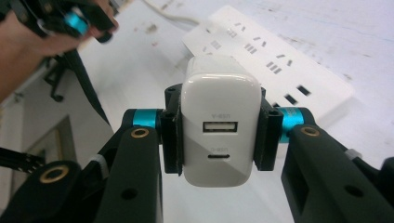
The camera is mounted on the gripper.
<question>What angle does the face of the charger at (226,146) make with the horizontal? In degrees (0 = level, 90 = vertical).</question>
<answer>55°</answer>
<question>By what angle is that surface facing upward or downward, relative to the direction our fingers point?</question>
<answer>3° downward</answer>
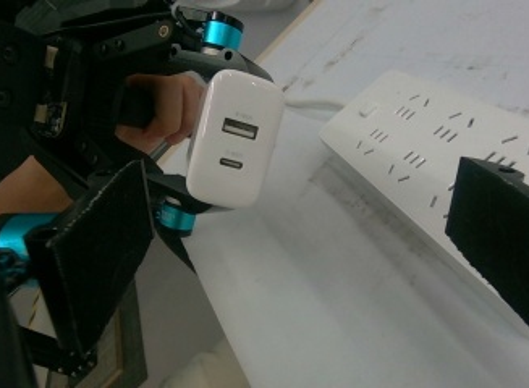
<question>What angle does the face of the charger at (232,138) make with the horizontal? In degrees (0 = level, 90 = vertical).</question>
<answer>68°</answer>
